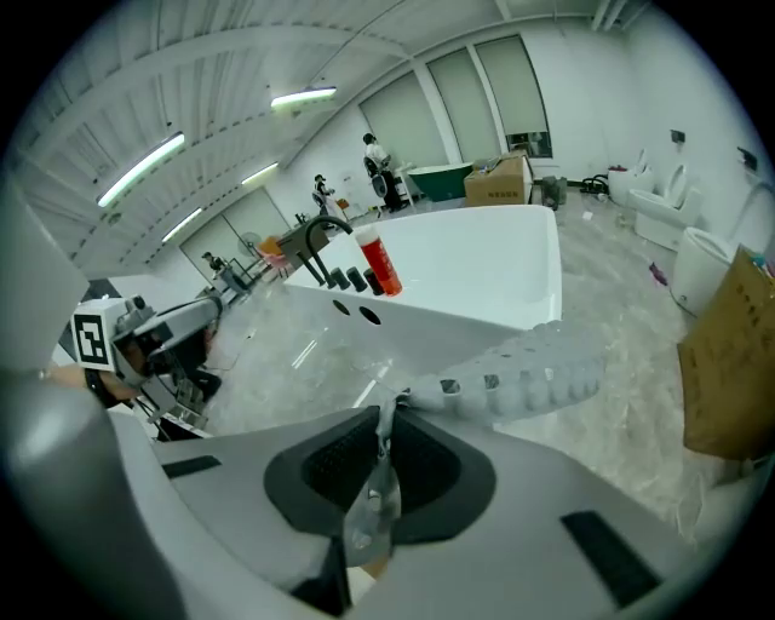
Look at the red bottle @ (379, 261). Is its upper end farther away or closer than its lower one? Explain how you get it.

Ends: upper (362, 226); lower (395, 294)
Axis, lower to upper (right, down, forward): x=-0.37, y=-0.66, z=-0.65
Result: Closer

